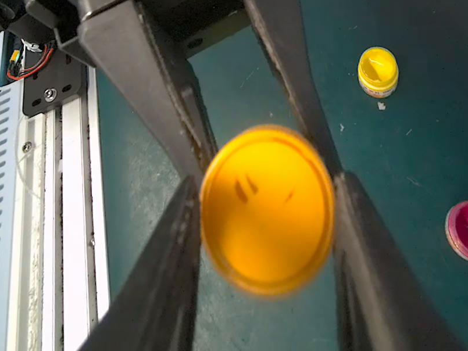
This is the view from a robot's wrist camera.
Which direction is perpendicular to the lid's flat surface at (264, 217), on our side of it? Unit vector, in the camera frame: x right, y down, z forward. [-0.12, 0.21, -0.97]
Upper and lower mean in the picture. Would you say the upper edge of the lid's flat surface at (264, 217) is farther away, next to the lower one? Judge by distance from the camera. No
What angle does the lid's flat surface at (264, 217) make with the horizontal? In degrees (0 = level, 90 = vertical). 25 degrees
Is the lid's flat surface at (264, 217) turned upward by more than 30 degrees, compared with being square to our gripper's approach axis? Yes
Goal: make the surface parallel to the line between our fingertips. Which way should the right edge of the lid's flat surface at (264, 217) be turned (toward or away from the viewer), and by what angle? Turn it away from the viewer by 3 degrees
